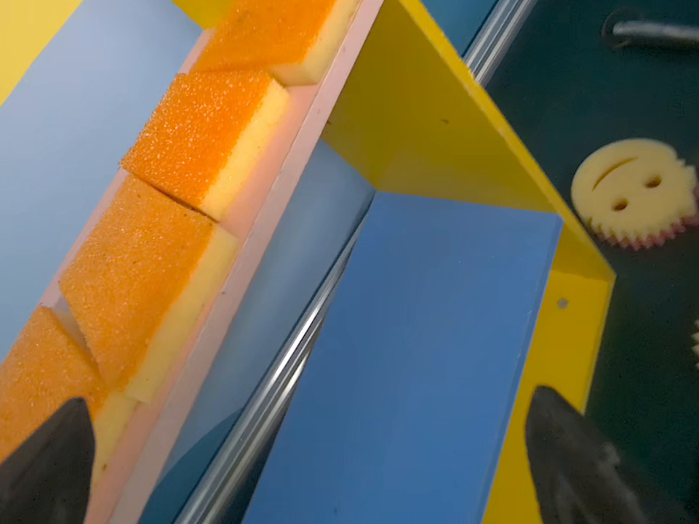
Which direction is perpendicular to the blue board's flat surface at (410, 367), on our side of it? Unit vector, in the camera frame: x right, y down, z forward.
(-0.59, -0.41, -0.70)
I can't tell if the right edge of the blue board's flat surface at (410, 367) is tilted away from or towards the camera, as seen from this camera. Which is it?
towards
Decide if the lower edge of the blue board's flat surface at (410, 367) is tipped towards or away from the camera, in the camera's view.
towards
